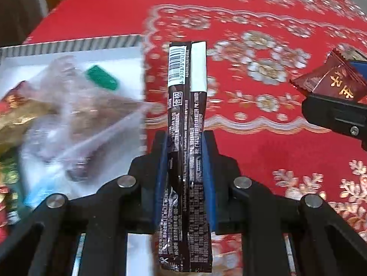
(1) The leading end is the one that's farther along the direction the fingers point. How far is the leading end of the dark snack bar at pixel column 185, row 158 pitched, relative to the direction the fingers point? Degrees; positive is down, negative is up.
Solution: -44
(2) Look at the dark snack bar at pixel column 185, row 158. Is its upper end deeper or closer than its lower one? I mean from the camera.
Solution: deeper
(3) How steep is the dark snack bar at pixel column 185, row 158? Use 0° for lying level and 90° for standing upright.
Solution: 15°
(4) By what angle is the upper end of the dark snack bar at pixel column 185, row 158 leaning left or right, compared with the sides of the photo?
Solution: 1° right
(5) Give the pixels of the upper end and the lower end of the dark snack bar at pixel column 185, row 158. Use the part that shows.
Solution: column 186, row 41 and column 183, row 272
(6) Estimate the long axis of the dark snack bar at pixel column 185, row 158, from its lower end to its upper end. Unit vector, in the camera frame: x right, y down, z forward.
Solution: [0.01, -0.96, 0.28]
